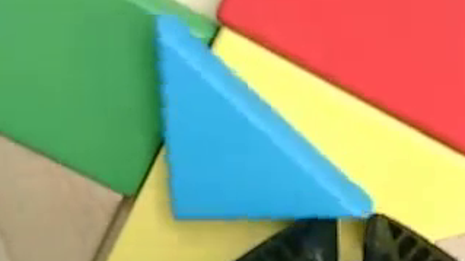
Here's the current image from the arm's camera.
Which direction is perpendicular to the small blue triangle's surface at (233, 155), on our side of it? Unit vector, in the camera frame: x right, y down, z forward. (-0.21, 0.34, -0.92)
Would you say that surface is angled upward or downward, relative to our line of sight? Down.
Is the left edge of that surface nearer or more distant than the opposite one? More distant.
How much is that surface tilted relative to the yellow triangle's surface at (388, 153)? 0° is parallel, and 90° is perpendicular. 2°.
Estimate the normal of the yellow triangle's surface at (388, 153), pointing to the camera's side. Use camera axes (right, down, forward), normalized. (-0.18, 0.32, -0.93)
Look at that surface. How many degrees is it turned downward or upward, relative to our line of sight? 21° down.
